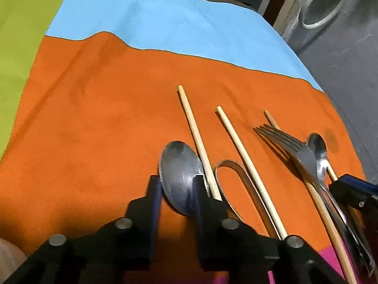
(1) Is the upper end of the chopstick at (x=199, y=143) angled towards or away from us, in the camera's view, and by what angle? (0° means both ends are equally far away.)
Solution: 30 degrees away
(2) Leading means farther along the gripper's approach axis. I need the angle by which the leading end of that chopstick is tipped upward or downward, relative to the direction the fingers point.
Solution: 40 degrees up
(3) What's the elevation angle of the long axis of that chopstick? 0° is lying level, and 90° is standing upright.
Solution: 3 degrees
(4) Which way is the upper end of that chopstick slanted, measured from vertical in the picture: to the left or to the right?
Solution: left
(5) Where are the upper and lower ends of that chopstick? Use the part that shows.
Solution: (x=179, y=85) and (x=218, y=201)
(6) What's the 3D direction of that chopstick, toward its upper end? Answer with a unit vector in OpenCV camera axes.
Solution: (-0.26, -0.84, 0.47)
